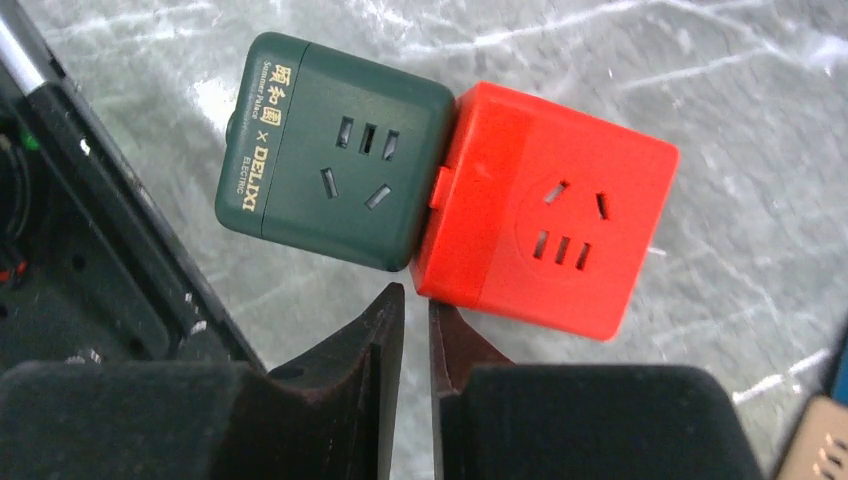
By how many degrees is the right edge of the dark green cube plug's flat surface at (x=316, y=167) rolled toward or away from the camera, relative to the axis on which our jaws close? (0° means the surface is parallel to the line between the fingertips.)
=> Away from the camera by 1°.
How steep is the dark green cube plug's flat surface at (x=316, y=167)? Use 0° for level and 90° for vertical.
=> 3°.
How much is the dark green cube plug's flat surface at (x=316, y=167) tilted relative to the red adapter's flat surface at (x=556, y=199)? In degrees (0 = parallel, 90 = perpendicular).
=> 3°.
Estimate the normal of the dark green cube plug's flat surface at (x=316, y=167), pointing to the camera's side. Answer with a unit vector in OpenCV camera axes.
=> [0.00, 0.18, -0.98]
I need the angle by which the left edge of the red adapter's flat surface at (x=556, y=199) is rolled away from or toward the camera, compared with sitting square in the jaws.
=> Toward the camera by 5°.
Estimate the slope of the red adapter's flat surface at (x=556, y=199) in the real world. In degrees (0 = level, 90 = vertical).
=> 7°.
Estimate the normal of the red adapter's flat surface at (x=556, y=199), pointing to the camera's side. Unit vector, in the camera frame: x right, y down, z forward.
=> [0.06, 0.19, -0.98]
